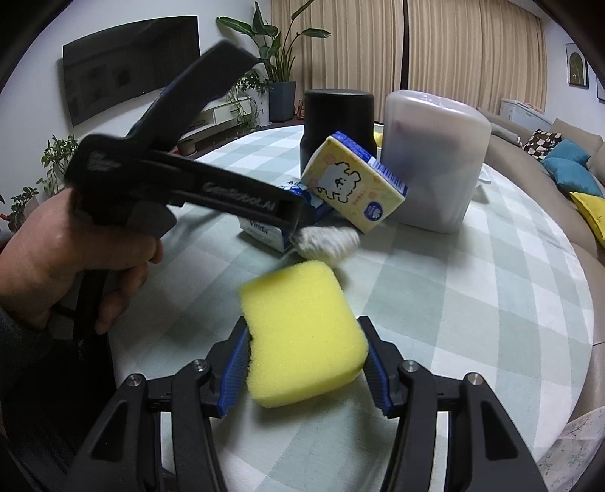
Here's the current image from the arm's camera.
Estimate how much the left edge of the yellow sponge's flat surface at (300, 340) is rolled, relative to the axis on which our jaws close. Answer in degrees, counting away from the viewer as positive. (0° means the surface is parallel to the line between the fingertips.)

6

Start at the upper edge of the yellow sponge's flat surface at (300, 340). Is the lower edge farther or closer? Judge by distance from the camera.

Closer.

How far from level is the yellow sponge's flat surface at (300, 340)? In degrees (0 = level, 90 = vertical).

10°.

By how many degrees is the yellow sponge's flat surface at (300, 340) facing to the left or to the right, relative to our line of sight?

6° left.

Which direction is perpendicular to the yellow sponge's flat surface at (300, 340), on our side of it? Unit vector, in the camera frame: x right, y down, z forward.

[-0.10, -0.62, -0.78]

